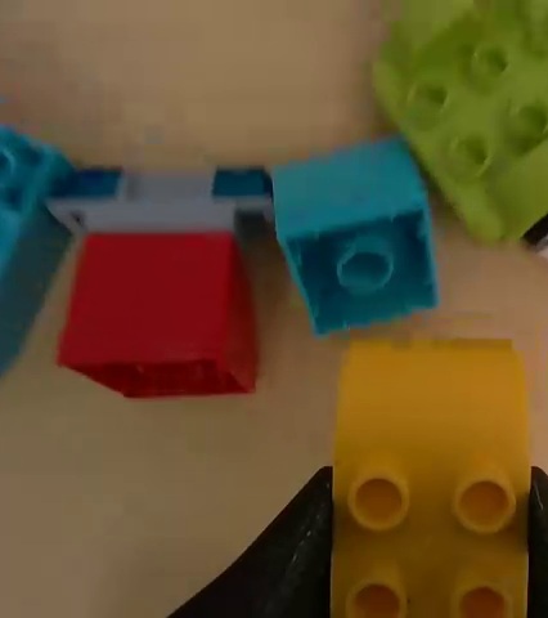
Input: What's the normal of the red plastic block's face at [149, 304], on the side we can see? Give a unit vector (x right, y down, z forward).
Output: (-0.21, -0.34, -0.92)
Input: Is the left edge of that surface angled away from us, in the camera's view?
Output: yes
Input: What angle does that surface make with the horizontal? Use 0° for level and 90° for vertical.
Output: 20°
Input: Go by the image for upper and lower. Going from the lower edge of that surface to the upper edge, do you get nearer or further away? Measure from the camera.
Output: further away
